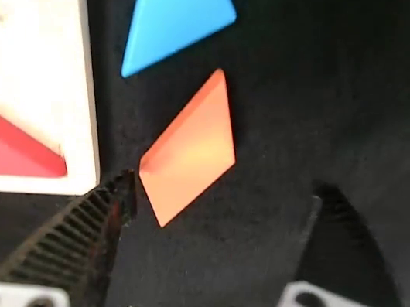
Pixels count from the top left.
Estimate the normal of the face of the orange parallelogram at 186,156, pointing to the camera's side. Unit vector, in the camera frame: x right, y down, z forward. [0.05, 0.68, -0.73]
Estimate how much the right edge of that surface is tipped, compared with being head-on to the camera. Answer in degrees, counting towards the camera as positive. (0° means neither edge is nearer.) -1
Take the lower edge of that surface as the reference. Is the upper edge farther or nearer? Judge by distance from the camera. nearer
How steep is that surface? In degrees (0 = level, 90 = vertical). 4°
